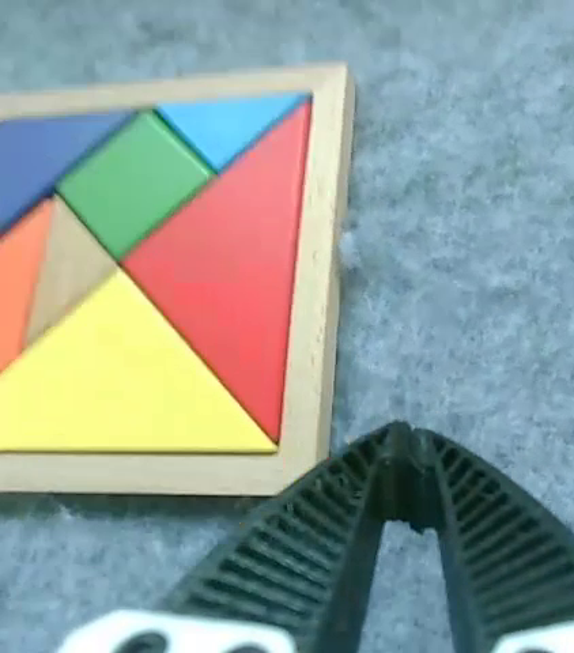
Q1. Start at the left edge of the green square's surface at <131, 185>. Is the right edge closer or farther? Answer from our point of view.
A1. Closer.

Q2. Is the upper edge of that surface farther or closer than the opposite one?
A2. Farther.

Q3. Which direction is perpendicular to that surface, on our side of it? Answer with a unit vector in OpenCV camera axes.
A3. (-0.38, -0.30, -0.87)

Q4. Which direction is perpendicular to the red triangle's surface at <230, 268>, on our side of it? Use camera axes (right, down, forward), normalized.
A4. (-0.36, -0.28, -0.89)

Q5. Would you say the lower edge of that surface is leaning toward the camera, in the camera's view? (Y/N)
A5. Y

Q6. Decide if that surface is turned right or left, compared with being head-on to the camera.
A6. Left.

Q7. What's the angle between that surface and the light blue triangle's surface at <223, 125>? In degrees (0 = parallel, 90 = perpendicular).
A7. 3°.

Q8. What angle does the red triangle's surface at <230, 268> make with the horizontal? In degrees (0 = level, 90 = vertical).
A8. 2°.

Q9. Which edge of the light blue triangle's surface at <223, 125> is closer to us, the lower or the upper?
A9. Lower.

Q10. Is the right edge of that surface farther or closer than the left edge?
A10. Closer.

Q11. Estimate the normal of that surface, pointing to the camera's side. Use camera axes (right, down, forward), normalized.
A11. (-0.38, -0.32, -0.87)

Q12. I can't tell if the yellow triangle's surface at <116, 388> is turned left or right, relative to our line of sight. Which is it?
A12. Left.

